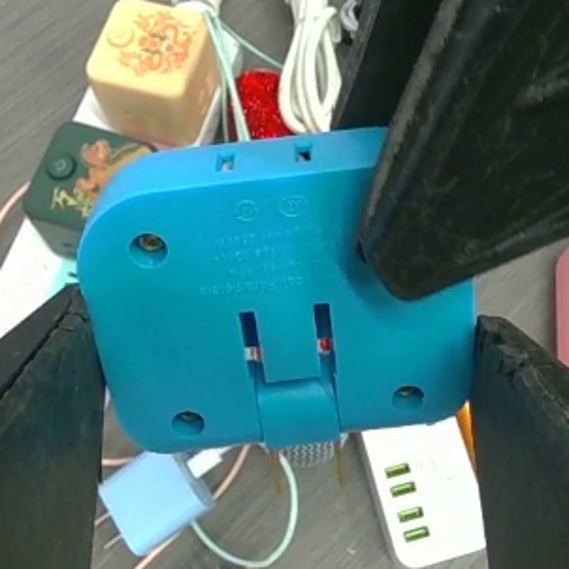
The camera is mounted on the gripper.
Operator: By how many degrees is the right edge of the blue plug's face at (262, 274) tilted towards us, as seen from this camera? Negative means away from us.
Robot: 2
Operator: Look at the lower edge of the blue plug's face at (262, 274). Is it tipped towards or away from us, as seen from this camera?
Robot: away
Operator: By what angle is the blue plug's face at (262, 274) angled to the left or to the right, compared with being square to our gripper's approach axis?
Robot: 2 degrees right
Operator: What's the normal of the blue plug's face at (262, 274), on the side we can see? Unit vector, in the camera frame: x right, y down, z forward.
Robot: x=0.00, y=0.55, z=-0.84
